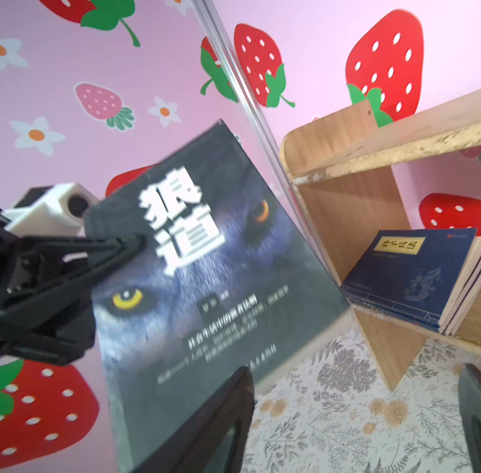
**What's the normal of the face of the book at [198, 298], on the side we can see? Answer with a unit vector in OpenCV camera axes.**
(-0.46, -0.44, -0.77)

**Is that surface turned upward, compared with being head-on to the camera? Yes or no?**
yes

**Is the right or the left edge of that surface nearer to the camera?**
right

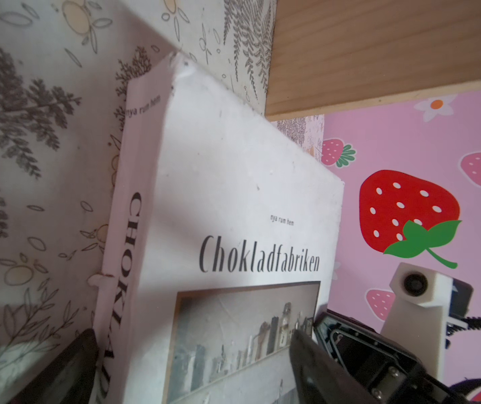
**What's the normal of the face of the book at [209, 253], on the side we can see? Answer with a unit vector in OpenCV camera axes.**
(0.79, 0.08, -0.61)

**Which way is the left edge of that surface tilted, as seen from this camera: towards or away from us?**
towards

